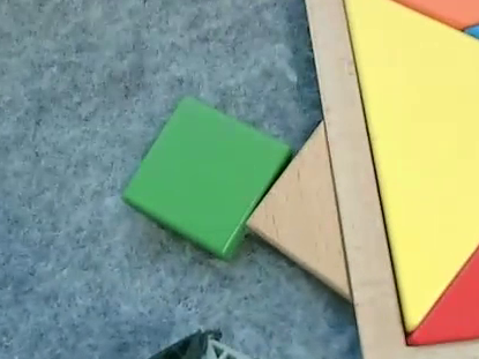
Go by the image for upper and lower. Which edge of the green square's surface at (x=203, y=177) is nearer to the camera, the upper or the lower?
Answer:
lower
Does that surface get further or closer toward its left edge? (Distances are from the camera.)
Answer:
further
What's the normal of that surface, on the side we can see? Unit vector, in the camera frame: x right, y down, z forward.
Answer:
x=-0.19, y=-0.33, z=-0.93
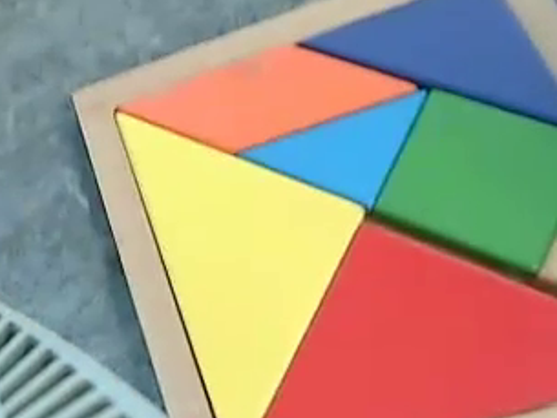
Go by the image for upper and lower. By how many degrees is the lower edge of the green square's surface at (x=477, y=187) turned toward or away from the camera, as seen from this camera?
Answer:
toward by 22°
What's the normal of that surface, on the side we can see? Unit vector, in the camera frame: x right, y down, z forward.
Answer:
x=-0.03, y=-0.34, z=-0.94
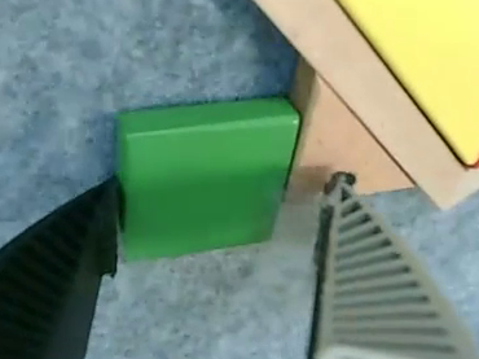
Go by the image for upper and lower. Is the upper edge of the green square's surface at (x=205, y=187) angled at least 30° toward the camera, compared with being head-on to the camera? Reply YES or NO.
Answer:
YES
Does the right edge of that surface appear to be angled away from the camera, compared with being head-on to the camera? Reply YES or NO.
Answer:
YES
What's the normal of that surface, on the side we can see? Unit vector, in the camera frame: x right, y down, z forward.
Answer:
x=0.32, y=0.66, z=-0.68
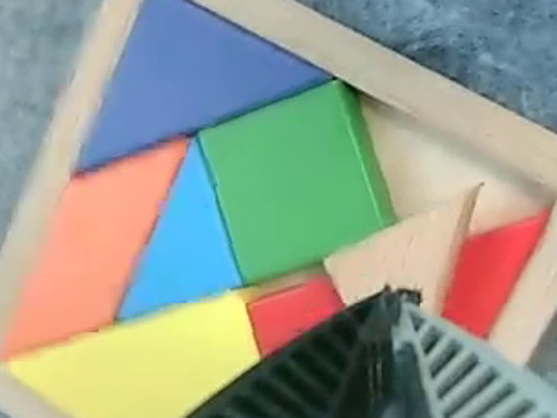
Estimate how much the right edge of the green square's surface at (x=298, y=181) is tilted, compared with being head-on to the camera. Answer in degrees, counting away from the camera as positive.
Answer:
-26
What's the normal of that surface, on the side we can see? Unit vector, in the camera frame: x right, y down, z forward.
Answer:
x=-0.46, y=0.09, z=-0.88
